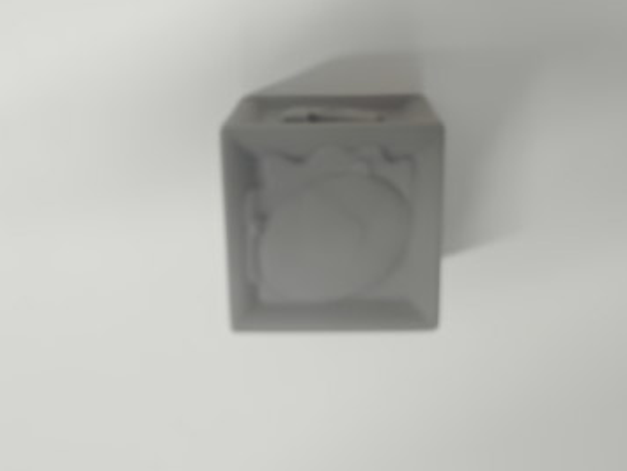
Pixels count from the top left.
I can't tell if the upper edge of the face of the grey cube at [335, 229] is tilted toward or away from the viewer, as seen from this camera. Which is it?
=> Toward the viewer
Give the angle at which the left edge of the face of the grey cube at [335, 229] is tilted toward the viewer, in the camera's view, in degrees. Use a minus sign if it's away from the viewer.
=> 0
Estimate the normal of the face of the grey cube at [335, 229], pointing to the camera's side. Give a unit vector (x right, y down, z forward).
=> (-0.02, 0.24, -0.97)
